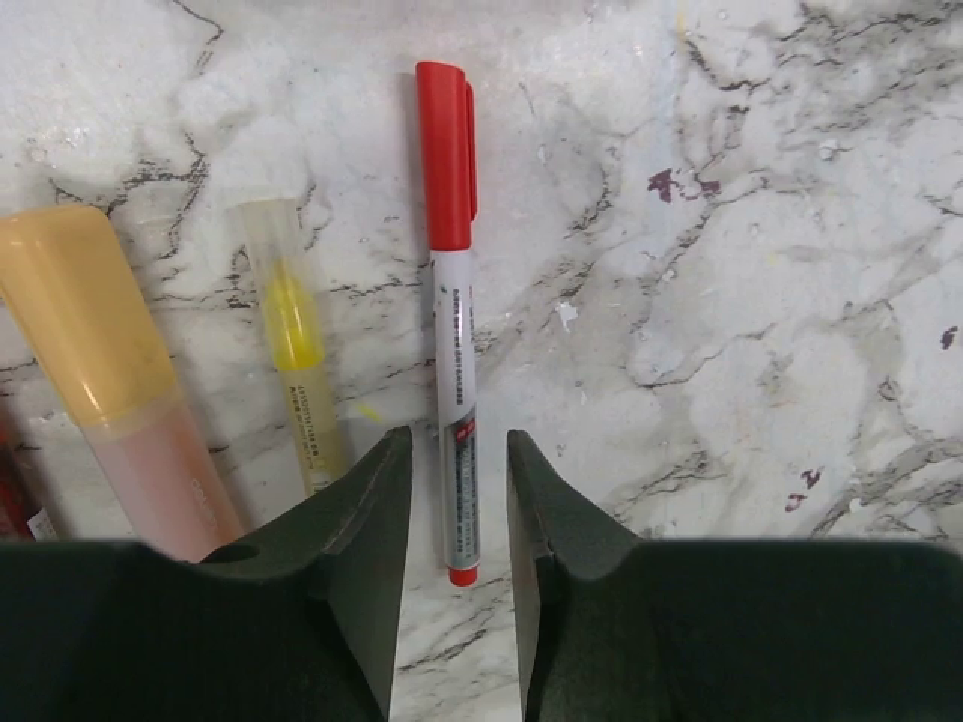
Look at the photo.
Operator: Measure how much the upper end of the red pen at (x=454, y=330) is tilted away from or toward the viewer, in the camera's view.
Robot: 18 degrees toward
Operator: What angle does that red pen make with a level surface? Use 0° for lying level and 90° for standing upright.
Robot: 0 degrees
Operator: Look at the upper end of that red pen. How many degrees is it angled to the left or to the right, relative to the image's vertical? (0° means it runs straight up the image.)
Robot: 2 degrees left
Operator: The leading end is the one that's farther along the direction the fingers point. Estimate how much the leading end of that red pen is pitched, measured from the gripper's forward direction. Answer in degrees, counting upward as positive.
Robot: 58
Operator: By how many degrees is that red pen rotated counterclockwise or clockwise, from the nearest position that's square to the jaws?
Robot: 1 degree CCW
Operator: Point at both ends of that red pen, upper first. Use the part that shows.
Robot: (x=446, y=60) and (x=462, y=586)
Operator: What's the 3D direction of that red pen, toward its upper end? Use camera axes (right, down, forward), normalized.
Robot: x=-0.02, y=-0.95, z=-0.30
